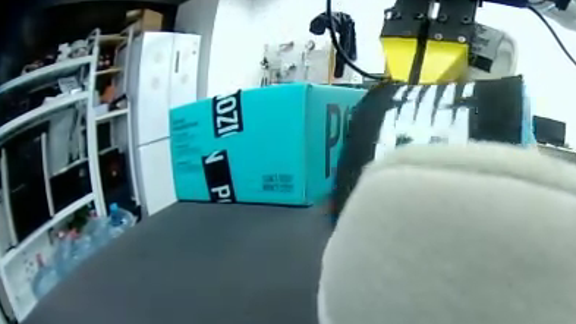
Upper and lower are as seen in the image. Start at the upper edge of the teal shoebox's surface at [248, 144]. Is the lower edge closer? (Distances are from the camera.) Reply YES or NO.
NO
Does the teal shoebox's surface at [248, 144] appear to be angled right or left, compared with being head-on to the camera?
Left.
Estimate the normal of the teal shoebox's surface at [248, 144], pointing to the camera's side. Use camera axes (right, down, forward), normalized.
x=-0.52, y=0.19, z=-0.83
